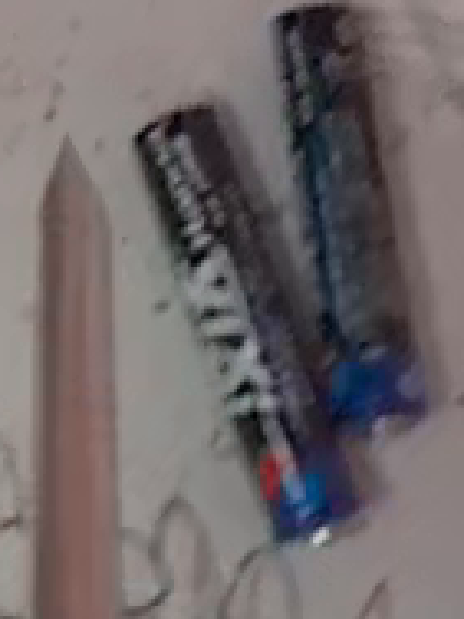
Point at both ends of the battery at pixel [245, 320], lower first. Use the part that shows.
[319, 539] and [174, 111]
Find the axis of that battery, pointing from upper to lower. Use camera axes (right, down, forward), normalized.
x=0.34, y=0.93, z=-0.16
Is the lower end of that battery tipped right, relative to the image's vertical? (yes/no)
yes
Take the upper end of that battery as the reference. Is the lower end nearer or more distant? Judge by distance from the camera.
nearer
